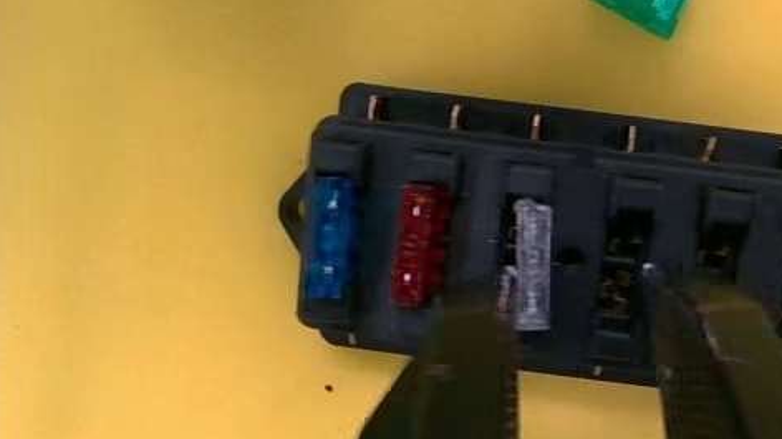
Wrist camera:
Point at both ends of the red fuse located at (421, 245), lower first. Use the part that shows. (413, 307) and (428, 184)
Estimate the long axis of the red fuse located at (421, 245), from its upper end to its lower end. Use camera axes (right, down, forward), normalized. x=-0.12, y=0.98, z=0.14
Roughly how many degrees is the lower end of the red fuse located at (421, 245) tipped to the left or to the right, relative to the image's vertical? 7 degrees left
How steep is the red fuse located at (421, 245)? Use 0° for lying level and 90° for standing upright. 3 degrees
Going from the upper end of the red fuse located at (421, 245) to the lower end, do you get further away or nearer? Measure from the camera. further away
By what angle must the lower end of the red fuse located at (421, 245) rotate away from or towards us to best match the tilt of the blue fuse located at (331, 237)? turn it 11 degrees towards us
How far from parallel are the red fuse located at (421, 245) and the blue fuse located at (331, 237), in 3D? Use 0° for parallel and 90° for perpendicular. 12 degrees
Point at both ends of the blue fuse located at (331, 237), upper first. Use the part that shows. (335, 175) and (327, 299)
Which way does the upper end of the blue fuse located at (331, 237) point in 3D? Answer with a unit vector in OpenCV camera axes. x=0.06, y=-1.00, z=0.06
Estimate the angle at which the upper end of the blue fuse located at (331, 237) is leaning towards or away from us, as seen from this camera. 2 degrees away
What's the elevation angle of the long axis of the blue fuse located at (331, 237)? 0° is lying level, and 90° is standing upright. 8 degrees
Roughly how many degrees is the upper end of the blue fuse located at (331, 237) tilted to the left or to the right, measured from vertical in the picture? 4 degrees right
